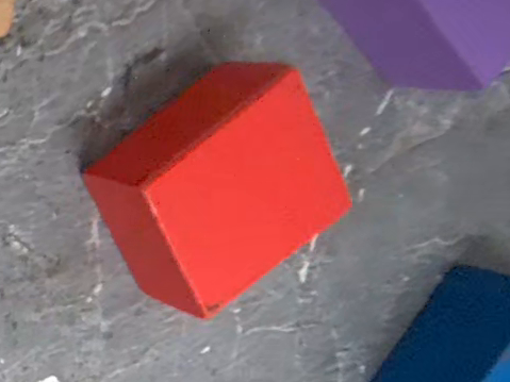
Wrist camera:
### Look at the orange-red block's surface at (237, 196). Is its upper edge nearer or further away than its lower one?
Nearer

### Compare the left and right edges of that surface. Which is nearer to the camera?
Left

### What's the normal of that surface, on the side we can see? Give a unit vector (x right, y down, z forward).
(0.72, 0.22, -0.66)

